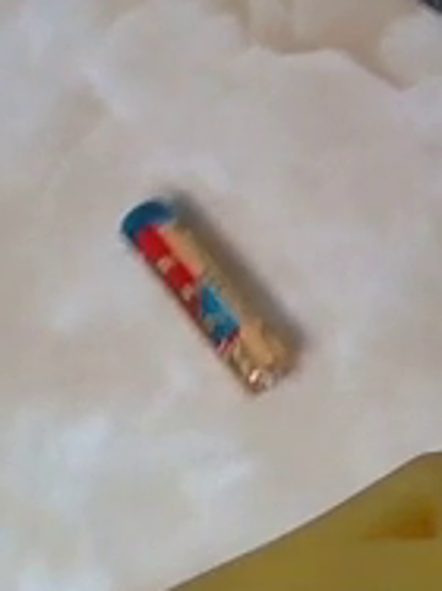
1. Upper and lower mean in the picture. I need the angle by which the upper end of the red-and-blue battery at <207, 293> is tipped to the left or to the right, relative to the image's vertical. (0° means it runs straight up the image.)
to the left by 40°
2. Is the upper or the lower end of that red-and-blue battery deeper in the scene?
the upper end
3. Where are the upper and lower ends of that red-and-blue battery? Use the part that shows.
<135, 206> and <278, 379>
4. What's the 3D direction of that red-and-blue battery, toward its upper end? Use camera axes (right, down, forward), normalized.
(-0.59, -0.71, 0.40)
